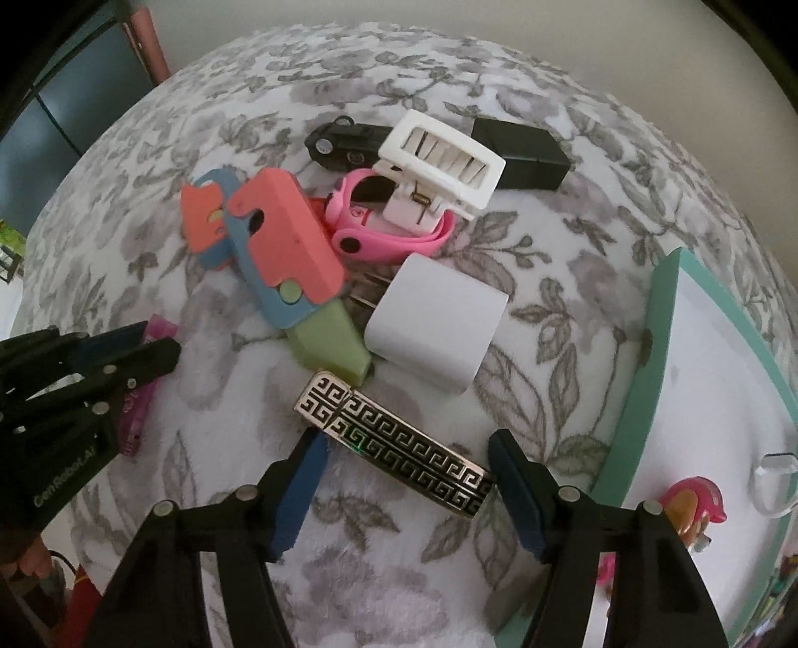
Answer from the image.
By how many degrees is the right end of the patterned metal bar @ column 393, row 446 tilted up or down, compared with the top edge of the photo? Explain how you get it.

Ends: right column 484, row 500; left column 306, row 386
Result: Down by 33 degrees.

